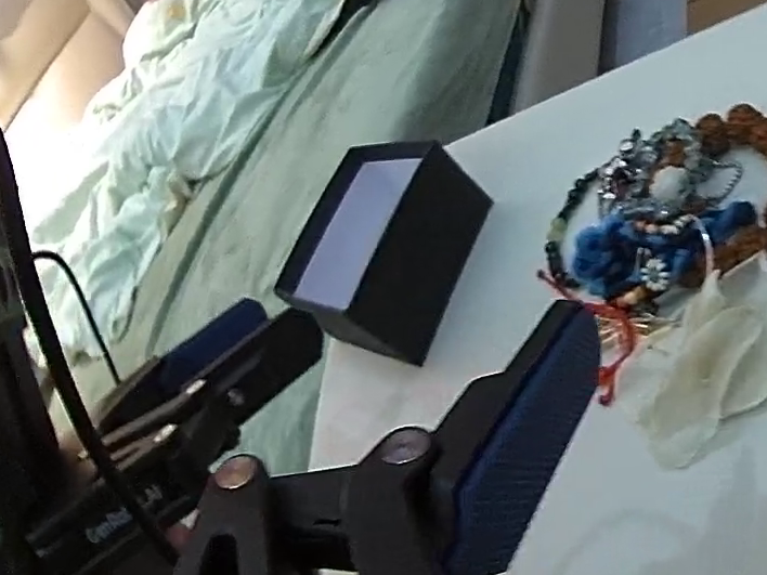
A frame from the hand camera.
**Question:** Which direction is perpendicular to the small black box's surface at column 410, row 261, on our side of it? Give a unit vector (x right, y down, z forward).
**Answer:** [0.55, 0.08, -0.83]

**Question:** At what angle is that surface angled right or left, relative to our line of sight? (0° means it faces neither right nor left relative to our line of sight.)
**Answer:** right by 36°

